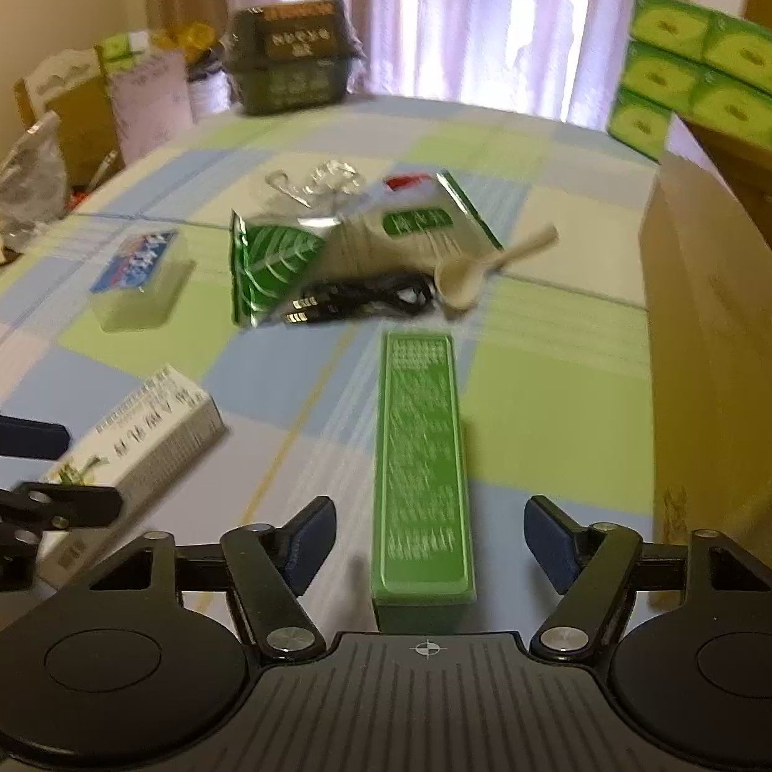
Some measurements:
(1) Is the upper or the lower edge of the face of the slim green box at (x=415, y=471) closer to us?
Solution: The lower edge.
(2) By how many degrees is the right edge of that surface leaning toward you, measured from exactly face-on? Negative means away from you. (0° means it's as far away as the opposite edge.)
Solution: 2
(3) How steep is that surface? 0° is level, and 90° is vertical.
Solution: 5 deg.
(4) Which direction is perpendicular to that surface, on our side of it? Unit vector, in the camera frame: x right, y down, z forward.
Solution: x=-0.08, y=-0.60, z=-0.80
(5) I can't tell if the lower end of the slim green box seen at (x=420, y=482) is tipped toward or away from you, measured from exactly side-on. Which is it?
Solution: Toward me.
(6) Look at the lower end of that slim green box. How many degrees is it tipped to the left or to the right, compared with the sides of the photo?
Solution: To the right by 2 deg.
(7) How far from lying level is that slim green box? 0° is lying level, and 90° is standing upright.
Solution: 4 deg.
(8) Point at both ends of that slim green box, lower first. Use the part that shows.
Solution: (x=426, y=632) and (x=415, y=331)
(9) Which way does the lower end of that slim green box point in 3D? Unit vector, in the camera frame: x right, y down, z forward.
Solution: x=-0.01, y=0.80, z=-0.60
